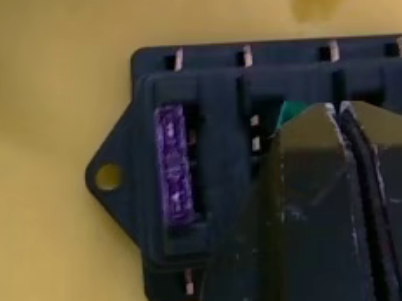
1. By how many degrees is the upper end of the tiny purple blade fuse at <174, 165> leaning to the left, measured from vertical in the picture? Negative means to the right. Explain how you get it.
Ends: upper <168, 104>; lower <180, 226>
Result: 5
